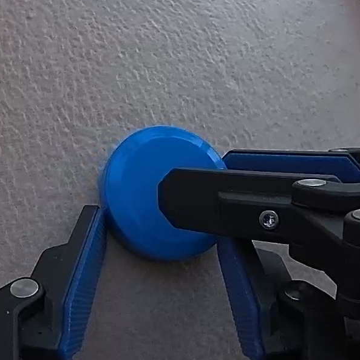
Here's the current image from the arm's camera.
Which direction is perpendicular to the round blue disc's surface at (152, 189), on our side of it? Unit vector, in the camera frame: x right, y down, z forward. [0.28, -0.20, -0.94]
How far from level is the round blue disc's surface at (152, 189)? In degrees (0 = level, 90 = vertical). 10°.
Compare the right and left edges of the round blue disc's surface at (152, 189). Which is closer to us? Left.
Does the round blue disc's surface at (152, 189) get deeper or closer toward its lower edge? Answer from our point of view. Closer.
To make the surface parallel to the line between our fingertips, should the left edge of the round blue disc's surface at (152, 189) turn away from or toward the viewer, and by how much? Turn it away from the viewer by 13°.
